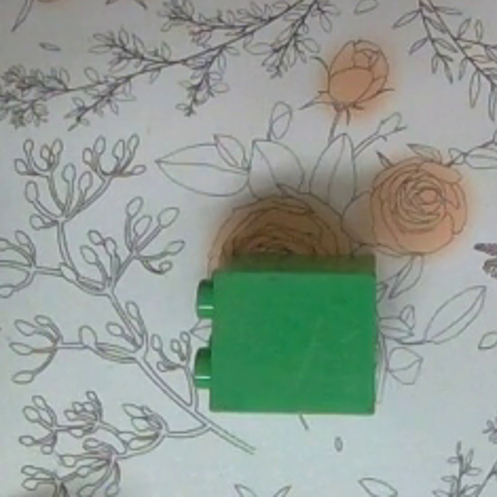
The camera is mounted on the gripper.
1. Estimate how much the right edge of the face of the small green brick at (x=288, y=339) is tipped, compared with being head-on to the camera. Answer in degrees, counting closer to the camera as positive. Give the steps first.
Normal (right, down, forward): [-0.14, 0.12, -0.98]
Result: 6
